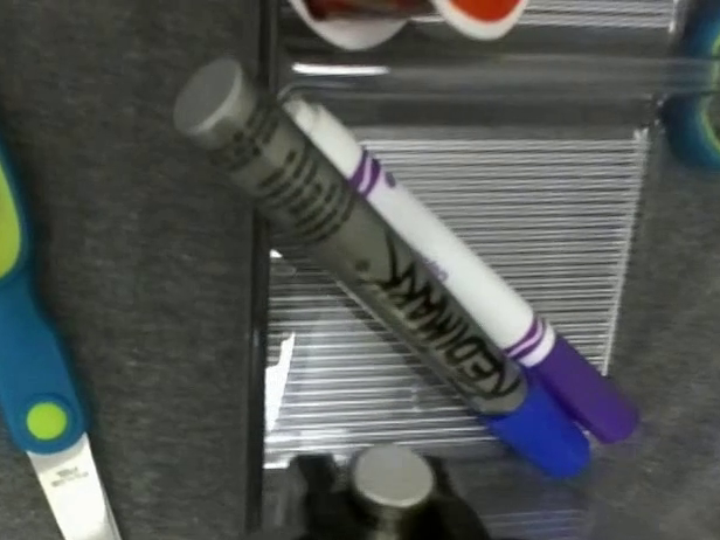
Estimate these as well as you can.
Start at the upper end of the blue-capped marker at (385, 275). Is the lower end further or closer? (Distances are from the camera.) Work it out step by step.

Ends: lower (578, 472); upper (191, 78)
Axis, upper to lower (right, down, forward): x=0.51, y=0.50, z=0.70
Result: Further.

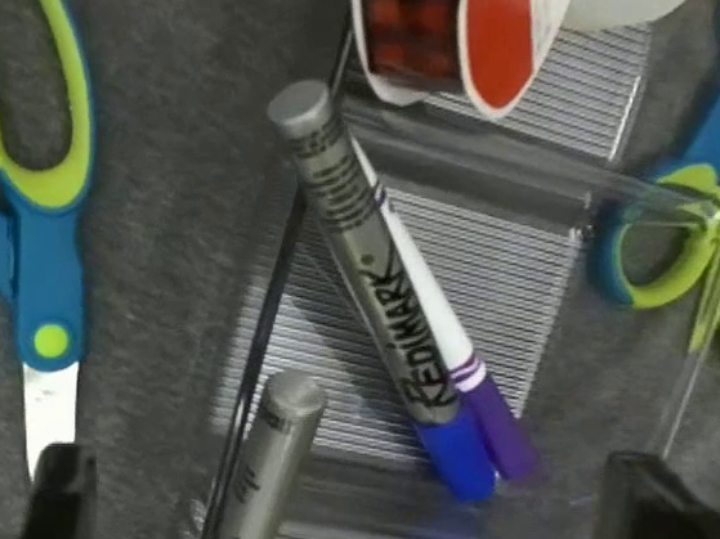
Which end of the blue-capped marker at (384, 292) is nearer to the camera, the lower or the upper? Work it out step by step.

Ends: upper (292, 84); lower (476, 501)
Axis, lower to upper (right, down, forward): x=-0.30, y=-0.66, z=-0.68
Result: The upper end.

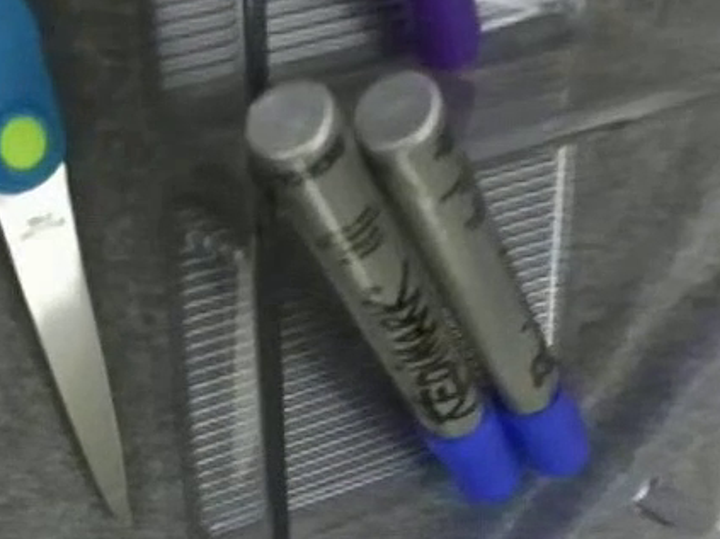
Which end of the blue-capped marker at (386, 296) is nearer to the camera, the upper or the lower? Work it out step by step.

Ends: upper (267, 91); lower (504, 498)
Axis, lower to upper (right, down, forward): x=-0.29, y=-0.48, z=-0.83
Result: The upper end.

